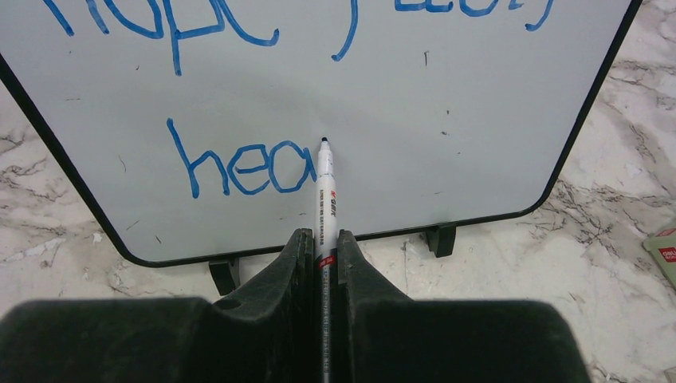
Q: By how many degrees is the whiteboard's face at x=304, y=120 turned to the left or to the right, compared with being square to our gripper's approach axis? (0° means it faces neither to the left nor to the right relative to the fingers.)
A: Right by 8 degrees.
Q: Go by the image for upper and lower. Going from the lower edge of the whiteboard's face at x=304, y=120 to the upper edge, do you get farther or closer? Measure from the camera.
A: Closer.
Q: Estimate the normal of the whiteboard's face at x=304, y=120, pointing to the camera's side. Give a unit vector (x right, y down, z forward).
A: (0.13, 0.65, -0.75)
